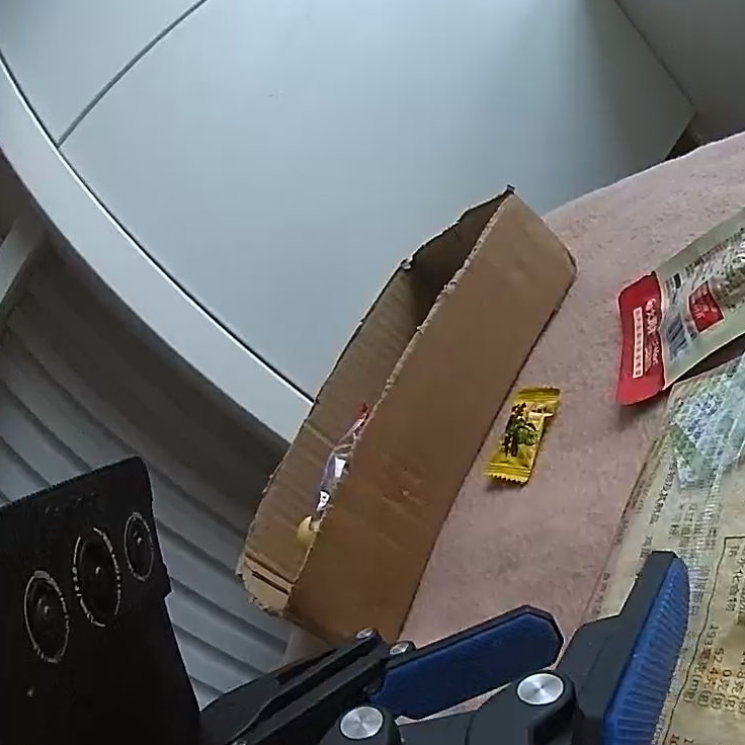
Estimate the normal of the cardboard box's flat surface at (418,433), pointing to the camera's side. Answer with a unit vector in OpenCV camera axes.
(0.41, -0.03, -0.91)
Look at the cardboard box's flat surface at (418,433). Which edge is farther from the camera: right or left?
right
